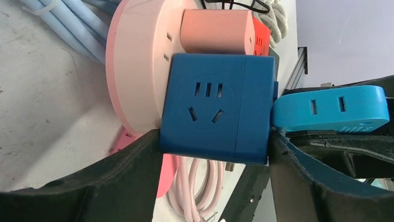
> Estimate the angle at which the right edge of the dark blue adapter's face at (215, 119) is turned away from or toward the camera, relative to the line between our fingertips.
8 degrees toward the camera
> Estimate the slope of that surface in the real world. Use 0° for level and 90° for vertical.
73 degrees
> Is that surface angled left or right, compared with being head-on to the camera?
Left
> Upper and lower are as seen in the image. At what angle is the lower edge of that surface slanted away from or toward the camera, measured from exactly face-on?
11 degrees toward the camera
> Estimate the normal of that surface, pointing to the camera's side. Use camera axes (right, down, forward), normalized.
x=-0.25, y=-0.22, z=-0.94
